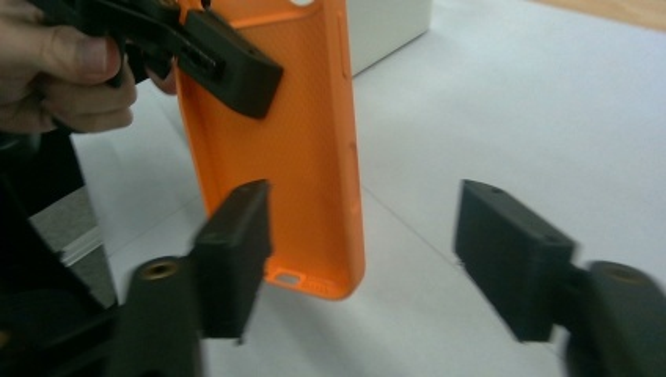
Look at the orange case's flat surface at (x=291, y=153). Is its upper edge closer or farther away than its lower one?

Closer.

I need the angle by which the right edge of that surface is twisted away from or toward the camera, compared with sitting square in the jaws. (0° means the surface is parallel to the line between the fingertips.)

Toward the camera by 26°.

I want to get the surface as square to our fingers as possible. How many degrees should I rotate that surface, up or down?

Turn it up by 8°.

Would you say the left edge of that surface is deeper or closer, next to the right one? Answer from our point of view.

Deeper.

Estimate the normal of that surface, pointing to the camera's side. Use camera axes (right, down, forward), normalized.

x=-0.43, y=0.39, z=-0.81

